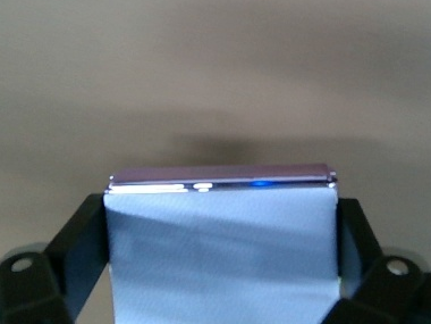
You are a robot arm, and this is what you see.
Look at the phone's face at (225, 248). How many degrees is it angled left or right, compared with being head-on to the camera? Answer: 6 degrees left
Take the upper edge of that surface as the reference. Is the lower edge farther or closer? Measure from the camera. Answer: farther
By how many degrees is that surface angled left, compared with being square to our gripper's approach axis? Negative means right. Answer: 2
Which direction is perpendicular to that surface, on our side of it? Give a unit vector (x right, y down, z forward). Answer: [-0.12, 0.33, -0.94]
